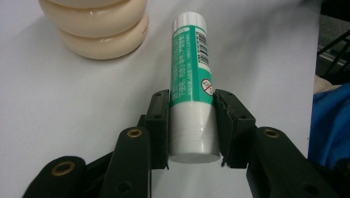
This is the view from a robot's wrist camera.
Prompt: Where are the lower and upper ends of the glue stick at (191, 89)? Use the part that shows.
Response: (195, 162) and (188, 12)

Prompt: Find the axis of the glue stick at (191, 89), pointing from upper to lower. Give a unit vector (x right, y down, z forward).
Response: (0.00, 0.89, -0.45)

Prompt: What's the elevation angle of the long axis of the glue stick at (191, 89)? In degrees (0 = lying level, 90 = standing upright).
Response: 0°

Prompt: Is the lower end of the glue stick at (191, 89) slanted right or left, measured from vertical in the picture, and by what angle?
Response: 3° right

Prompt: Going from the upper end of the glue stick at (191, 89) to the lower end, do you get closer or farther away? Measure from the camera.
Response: closer

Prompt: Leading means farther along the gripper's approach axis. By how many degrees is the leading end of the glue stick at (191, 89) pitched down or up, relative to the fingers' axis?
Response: 45° up

